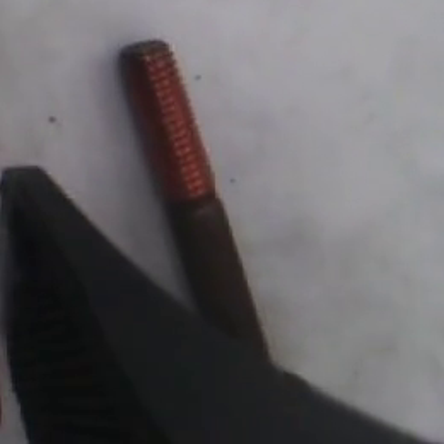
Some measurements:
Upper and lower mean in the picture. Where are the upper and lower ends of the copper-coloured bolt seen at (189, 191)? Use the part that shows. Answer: (141, 42) and (244, 358)
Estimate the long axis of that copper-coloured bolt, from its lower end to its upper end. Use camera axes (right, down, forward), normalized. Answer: (-0.24, -0.90, -0.36)
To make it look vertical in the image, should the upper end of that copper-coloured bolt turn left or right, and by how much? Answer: Turn it right by 18°
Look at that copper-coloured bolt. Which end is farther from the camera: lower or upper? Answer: The lower end
